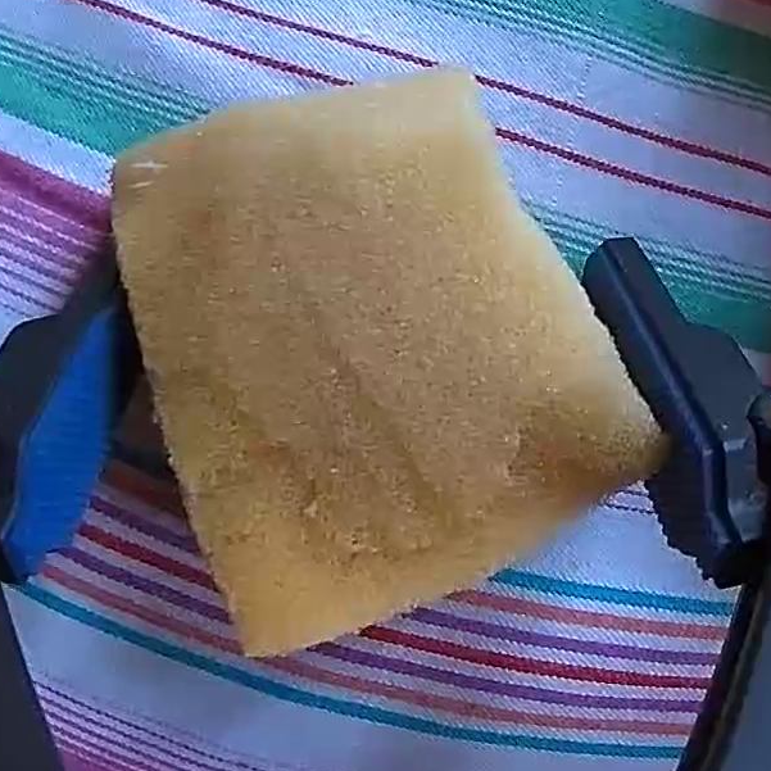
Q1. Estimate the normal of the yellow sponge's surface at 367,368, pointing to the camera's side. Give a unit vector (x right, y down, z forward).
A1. (-0.13, 0.01, -0.99)

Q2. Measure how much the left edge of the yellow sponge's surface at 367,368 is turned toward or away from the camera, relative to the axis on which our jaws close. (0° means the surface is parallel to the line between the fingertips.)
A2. Away from the camera by 9 degrees

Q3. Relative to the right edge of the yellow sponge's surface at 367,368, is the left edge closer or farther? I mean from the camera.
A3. Farther

